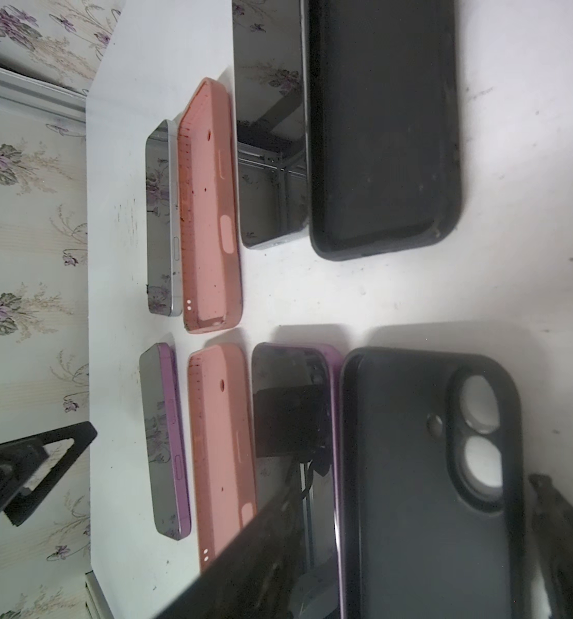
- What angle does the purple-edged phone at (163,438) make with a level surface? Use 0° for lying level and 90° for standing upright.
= 1 degree.
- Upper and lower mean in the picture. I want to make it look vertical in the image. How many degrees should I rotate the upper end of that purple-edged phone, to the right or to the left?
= Turn it right by 6 degrees.
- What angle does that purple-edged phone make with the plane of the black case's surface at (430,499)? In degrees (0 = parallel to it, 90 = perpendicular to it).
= 2 degrees.
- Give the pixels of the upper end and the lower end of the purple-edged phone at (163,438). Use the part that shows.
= (154,343) and (174,541)
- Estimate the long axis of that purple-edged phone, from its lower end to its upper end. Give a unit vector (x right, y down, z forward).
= x=-0.15, y=-0.97, z=0.20
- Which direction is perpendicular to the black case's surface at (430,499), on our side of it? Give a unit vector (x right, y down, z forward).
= x=-0.86, y=-0.01, z=-0.51
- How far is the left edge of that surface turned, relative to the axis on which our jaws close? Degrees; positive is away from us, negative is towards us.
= 40
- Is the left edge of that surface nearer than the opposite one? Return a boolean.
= False
